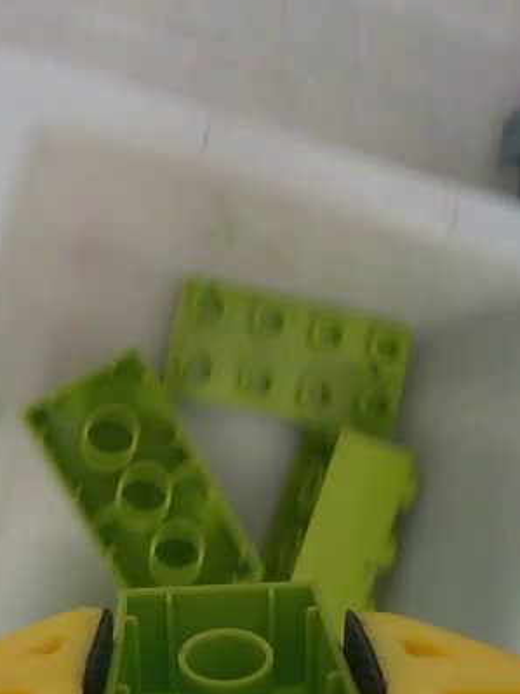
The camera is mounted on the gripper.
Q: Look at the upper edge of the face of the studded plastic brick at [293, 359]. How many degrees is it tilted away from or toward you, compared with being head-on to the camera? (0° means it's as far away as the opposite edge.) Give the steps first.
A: Normal (right, down, forward): [0.12, -0.05, -0.99]
Result: away from me by 2°
